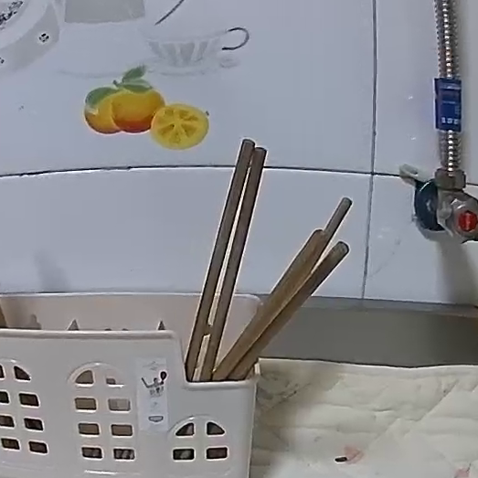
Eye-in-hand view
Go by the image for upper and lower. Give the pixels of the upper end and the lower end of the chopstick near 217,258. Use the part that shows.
248,139 and 185,378

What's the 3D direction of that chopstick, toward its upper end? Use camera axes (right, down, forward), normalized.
[0.26, -0.94, -0.20]

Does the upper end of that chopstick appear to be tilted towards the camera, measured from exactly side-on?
yes

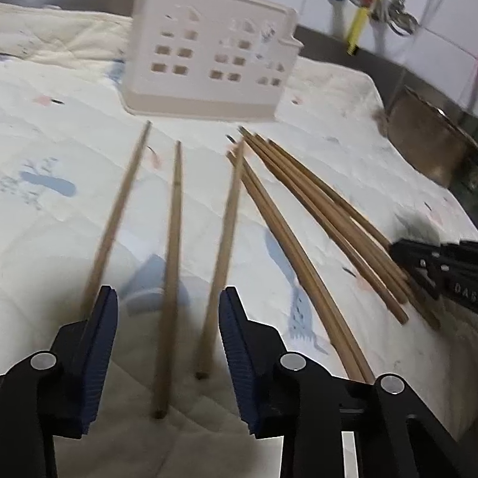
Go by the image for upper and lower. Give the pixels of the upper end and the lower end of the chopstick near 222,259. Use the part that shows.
242,138 and 198,378

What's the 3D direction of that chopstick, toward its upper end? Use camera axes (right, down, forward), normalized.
[0.09, -0.69, 0.72]

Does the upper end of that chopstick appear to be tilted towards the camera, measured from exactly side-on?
no

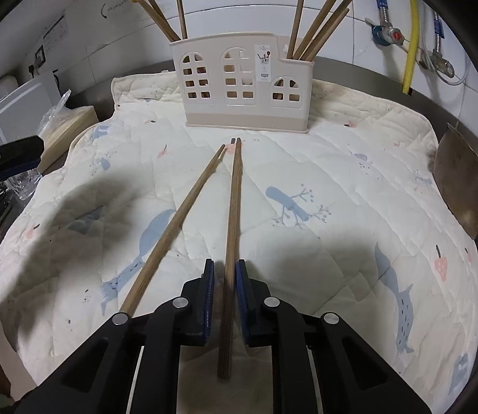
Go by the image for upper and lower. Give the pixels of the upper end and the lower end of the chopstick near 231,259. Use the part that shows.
238,138 and 221,378

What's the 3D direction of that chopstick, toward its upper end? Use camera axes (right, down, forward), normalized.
[0.03, -0.73, 0.68]

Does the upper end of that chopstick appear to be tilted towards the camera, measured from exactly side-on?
no

